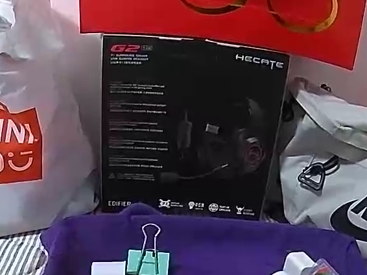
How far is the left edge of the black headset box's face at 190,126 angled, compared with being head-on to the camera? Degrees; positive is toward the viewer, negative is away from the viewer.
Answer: 5
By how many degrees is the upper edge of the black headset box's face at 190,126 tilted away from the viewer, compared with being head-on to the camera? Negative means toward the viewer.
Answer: -14
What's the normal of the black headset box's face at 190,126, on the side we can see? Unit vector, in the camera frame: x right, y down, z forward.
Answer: x=0.07, y=0.27, z=-0.96
